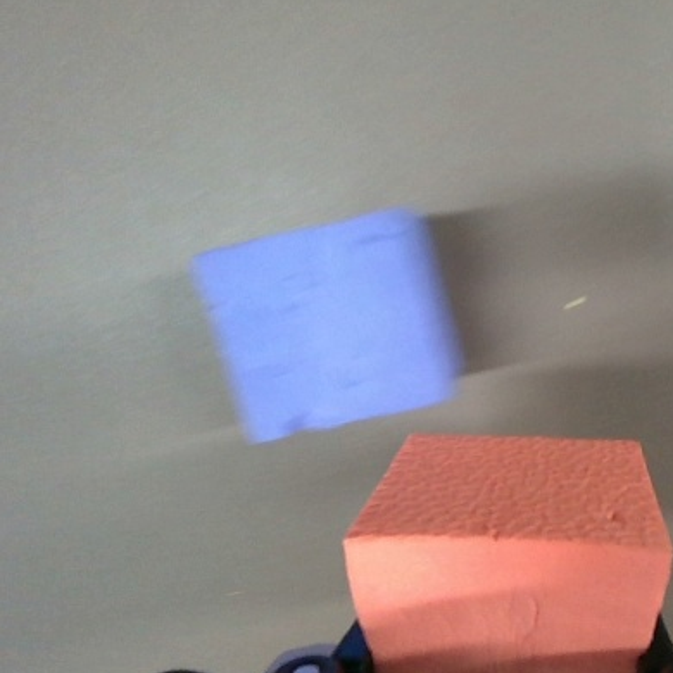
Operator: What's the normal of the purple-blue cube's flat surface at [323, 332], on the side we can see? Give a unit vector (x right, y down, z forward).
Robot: x=-0.21, y=0.16, z=-0.96
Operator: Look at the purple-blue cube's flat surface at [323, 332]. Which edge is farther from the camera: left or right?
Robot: the left edge
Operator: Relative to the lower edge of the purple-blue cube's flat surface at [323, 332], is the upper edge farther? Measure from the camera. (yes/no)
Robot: no
